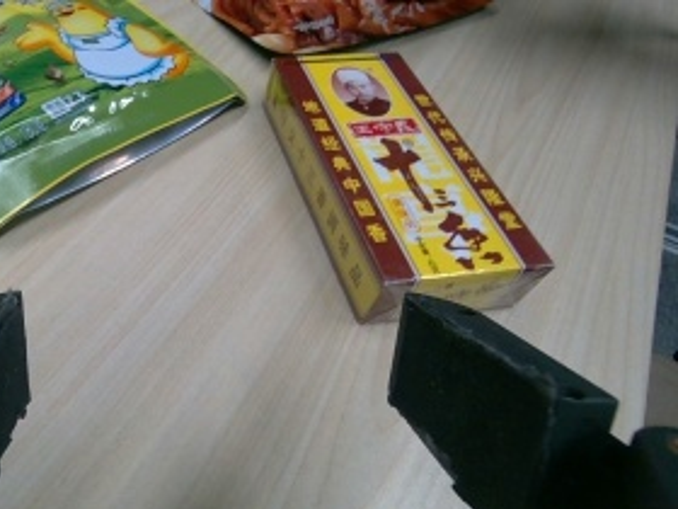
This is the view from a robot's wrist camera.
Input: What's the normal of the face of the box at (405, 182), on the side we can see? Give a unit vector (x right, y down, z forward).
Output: x=0.29, y=-0.62, z=-0.72
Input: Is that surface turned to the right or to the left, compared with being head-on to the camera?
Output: right
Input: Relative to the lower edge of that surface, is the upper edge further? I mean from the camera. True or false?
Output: true
